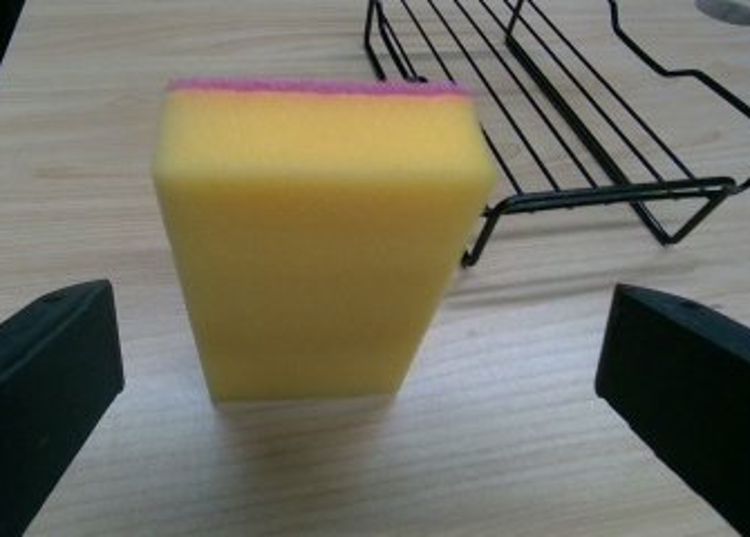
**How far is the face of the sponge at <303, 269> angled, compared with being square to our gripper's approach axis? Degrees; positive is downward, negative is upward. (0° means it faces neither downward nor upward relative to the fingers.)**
35

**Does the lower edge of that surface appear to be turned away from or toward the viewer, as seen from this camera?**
away

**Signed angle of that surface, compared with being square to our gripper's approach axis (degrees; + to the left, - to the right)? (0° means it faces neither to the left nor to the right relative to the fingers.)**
-6

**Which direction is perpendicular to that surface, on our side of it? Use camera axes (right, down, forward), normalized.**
(0.17, 0.79, -0.59)

